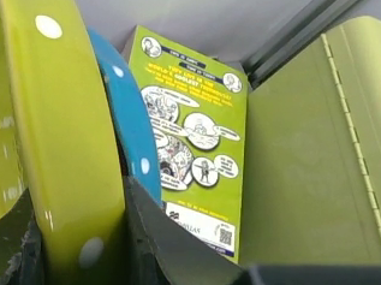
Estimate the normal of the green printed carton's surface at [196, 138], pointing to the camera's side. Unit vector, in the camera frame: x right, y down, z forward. (0.52, -0.39, -0.76)
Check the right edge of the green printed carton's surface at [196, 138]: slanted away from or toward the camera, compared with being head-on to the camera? Away
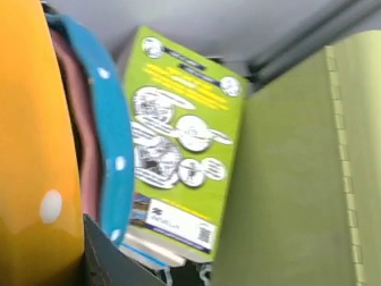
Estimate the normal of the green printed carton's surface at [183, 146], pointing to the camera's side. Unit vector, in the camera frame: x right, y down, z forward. (0.54, -0.31, -0.78)
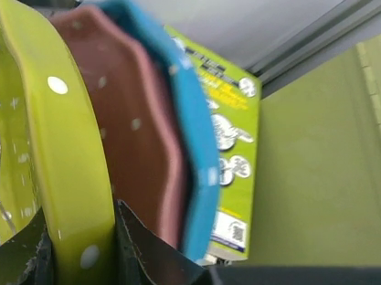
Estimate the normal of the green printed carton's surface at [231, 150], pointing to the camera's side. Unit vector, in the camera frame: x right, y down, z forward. (0.61, -0.32, -0.72)
